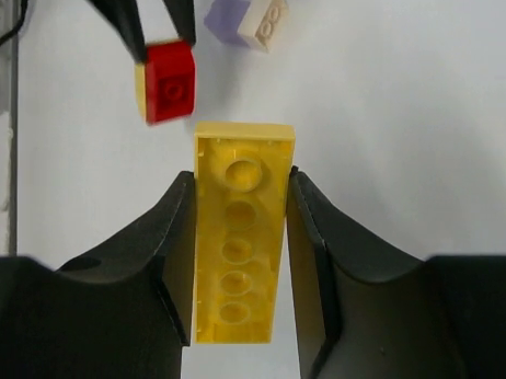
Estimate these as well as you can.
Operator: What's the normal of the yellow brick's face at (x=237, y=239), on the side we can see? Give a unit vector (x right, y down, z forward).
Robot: [0.06, 0.54, -0.84]
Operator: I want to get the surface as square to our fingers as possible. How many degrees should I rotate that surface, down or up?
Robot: Turn it down by 25 degrees
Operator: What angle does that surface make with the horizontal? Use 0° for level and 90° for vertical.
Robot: 52 degrees
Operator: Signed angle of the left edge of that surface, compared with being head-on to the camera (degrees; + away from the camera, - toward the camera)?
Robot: -2
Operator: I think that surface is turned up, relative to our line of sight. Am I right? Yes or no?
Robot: No
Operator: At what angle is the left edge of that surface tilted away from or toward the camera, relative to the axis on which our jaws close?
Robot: Toward by 2 degrees
